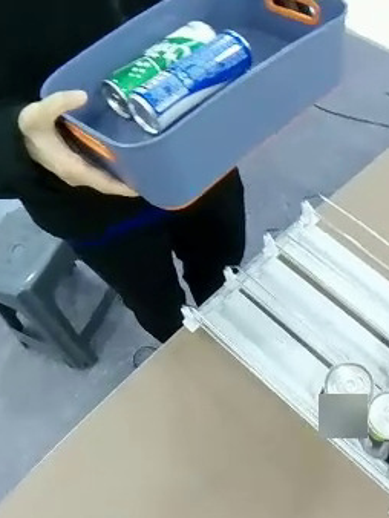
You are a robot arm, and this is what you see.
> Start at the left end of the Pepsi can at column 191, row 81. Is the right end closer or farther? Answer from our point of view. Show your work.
Ends: right column 247, row 43; left column 135, row 121
Axis, left to right (right, down, forward): (0.73, -0.65, 0.22)
Result: Farther
